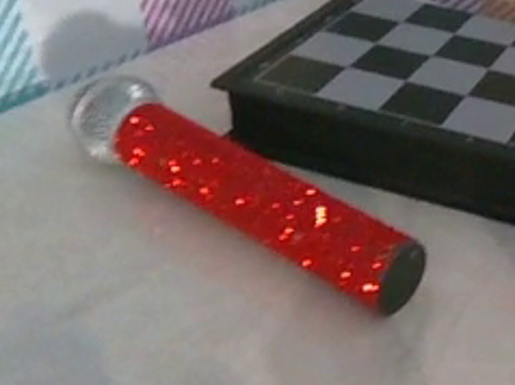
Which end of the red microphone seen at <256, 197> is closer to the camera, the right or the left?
The right end
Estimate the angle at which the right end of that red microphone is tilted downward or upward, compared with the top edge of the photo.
Downward by 30 degrees
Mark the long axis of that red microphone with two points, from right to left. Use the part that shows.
<416, 289> and <77, 94>
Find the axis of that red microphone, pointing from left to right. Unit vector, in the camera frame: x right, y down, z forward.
x=0.67, y=0.40, z=-0.62
